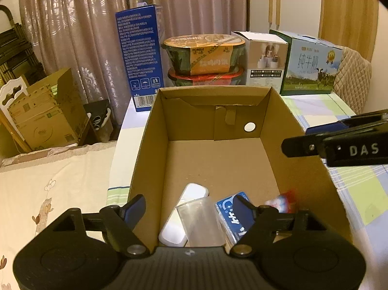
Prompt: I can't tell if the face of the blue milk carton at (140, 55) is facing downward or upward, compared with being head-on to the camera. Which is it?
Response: down

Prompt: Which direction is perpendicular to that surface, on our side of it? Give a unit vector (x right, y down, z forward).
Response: [0.08, 0.70, -0.71]

